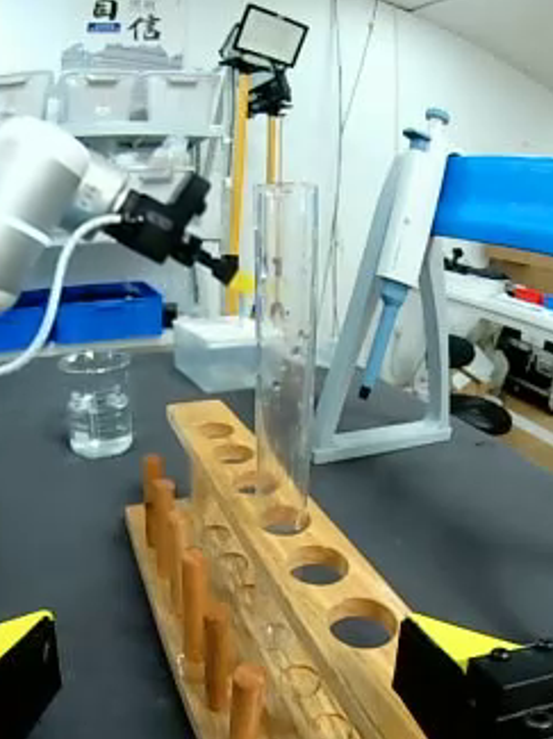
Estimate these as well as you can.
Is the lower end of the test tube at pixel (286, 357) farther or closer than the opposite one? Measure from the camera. Farther
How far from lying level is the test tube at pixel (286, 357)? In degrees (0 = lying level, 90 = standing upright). 87 deg
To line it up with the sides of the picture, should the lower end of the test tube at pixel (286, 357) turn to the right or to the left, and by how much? Turn it right by 1 deg
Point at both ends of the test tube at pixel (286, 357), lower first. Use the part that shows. (281, 533) and (286, 182)
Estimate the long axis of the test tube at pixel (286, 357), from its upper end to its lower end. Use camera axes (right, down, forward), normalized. (-0.01, 0.95, 0.31)
